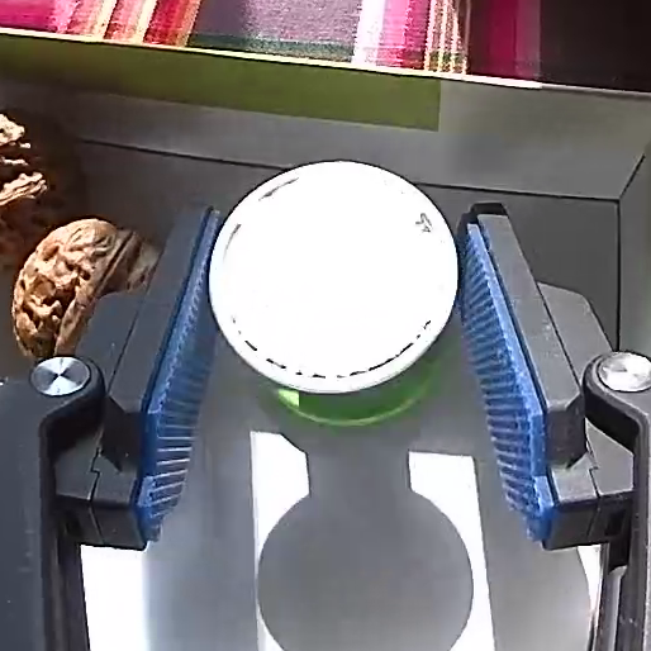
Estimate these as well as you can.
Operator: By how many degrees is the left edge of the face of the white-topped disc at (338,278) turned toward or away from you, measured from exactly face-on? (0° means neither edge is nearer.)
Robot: 4° away
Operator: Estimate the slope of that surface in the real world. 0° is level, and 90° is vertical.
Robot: 2°
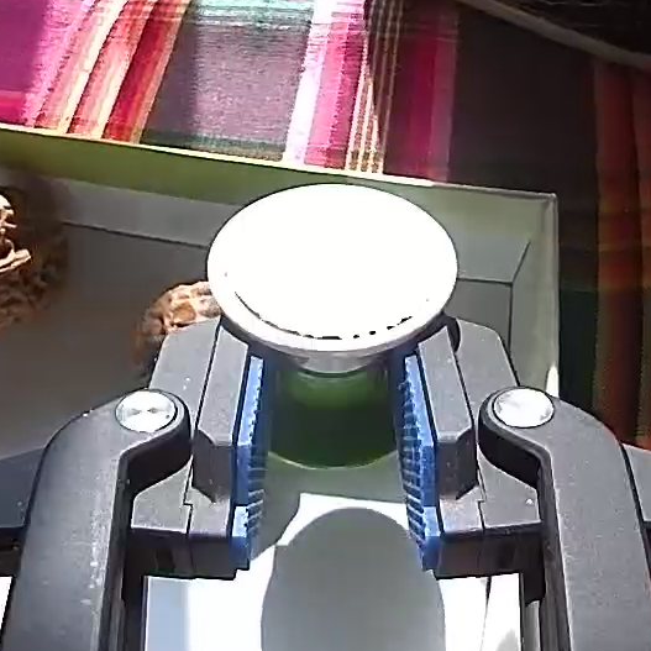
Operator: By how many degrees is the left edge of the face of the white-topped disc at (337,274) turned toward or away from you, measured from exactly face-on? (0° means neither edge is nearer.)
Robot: 0°
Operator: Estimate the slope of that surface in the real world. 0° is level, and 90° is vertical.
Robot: 18°
